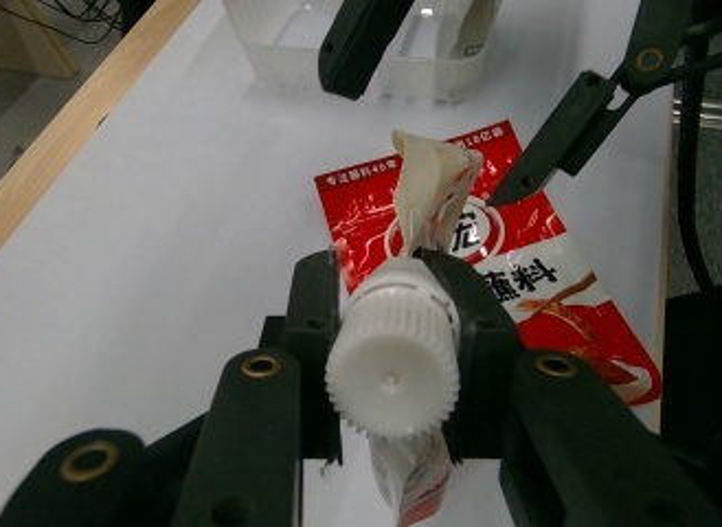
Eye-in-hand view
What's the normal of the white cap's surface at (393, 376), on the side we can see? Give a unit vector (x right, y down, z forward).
(-0.02, 0.16, -0.99)

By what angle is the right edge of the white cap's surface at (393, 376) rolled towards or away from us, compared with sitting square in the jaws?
5 degrees towards us

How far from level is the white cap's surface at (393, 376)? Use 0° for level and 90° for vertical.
40 degrees

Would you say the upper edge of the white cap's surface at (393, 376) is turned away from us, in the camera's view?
no

